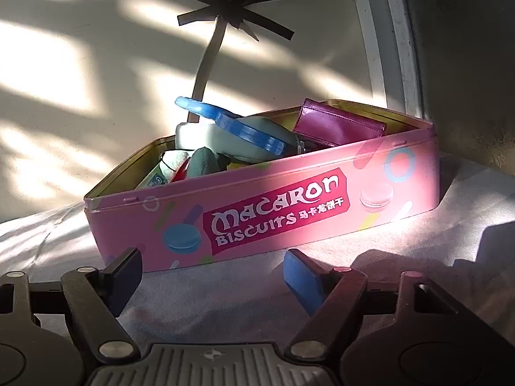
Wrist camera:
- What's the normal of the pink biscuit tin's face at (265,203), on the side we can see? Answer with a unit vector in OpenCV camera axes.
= [0.08, 0.34, -0.94]
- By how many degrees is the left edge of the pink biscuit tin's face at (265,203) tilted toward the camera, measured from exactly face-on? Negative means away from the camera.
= 6
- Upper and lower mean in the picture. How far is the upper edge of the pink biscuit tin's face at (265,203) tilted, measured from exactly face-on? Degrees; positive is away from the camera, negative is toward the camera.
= -22
